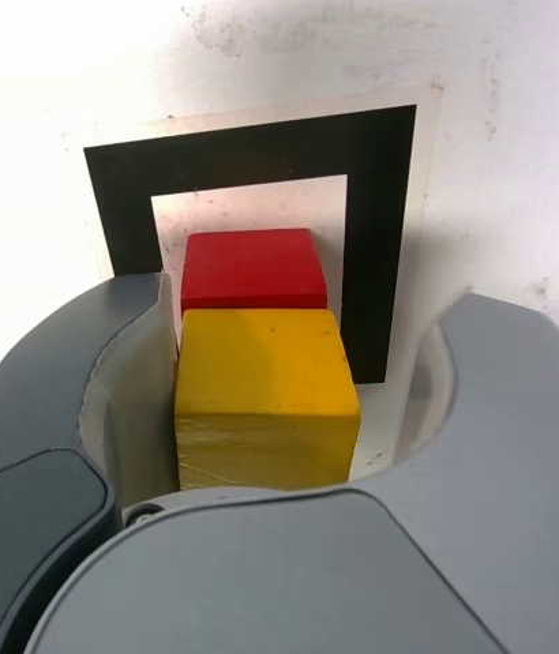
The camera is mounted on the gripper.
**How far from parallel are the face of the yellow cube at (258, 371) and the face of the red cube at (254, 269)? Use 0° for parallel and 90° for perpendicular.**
4°

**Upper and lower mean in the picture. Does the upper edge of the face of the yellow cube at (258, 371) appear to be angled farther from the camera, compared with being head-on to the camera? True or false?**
true

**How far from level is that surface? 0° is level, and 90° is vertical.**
87°

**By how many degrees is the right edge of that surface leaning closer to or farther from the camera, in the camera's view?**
5° farther from the camera

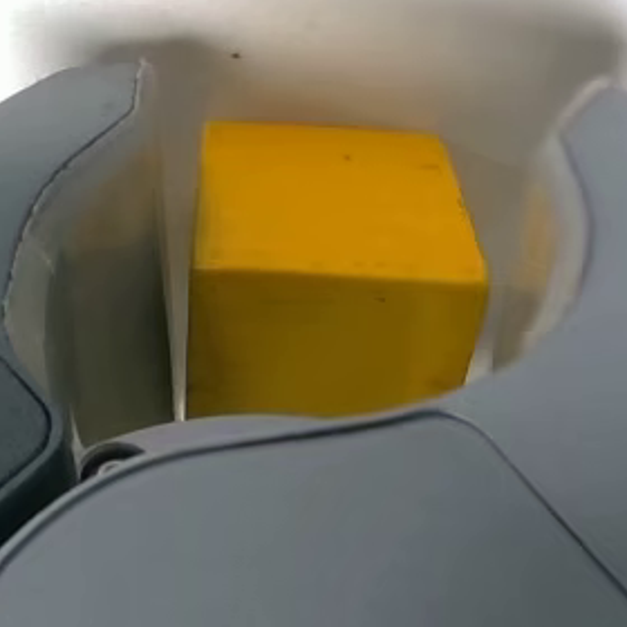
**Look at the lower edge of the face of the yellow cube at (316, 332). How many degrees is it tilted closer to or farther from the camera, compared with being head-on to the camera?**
35° farther from the camera

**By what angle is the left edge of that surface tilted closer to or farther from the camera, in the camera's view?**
7° closer to the camera

